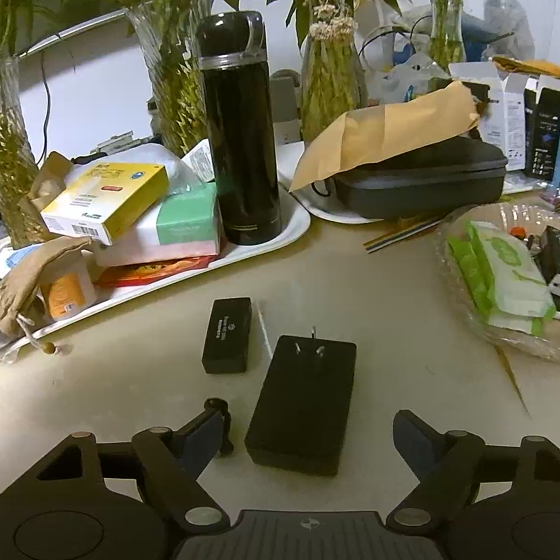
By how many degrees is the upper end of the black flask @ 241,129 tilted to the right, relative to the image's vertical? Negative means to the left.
-7
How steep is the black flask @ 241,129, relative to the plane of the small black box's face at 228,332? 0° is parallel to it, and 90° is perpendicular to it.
88 degrees
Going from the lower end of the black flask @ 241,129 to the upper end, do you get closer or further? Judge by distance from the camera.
Closer
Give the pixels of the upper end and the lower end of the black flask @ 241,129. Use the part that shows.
228,12 and 257,249
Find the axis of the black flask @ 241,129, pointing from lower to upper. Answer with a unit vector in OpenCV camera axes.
[-0.09, -0.77, -0.63]
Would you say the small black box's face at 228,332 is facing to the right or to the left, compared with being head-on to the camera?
To the left
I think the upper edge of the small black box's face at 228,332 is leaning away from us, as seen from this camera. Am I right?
Yep
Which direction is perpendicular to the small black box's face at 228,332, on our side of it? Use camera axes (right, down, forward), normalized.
[-0.12, -0.75, -0.65]
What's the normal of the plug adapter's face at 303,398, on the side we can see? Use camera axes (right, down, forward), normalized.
[-0.13, -0.76, -0.63]
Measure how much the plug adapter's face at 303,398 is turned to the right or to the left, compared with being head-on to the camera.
To the left by 6 degrees
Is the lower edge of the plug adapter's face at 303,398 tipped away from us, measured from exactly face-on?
Nope
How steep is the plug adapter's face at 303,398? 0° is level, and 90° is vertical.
2 degrees
